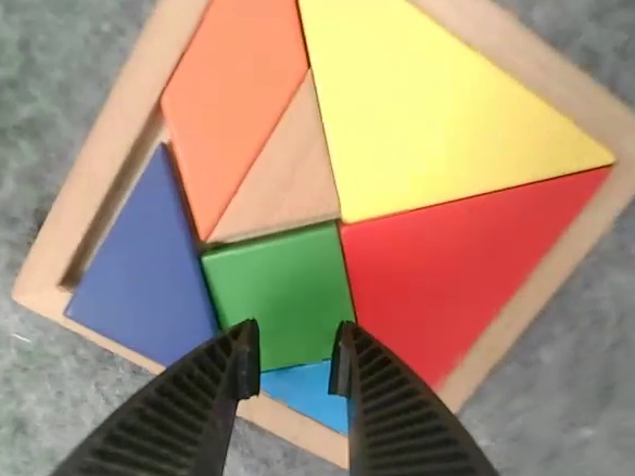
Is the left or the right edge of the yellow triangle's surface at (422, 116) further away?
right
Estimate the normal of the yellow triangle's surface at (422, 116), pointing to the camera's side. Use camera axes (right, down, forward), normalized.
x=0.09, y=0.24, z=-0.97
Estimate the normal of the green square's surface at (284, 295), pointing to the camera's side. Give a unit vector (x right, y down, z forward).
x=0.05, y=0.24, z=-0.97
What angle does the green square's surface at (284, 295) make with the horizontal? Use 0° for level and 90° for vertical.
2 degrees
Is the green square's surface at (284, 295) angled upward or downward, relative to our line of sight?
down
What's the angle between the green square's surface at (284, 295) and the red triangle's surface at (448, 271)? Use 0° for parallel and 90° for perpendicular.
3 degrees
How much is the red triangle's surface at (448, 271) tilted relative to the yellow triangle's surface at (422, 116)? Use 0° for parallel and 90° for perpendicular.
2 degrees
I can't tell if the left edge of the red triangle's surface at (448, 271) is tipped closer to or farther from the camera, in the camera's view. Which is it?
closer
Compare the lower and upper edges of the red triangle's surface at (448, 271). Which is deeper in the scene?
lower
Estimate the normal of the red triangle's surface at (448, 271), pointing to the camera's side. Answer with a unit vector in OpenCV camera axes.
x=0.10, y=0.27, z=-0.96
